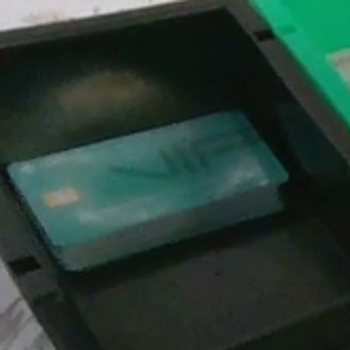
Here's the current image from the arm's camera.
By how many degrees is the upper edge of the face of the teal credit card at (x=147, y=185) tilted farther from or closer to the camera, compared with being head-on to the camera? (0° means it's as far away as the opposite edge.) farther from the camera by 42 degrees
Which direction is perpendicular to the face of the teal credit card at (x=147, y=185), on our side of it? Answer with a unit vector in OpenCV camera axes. [-0.18, -0.66, -0.73]
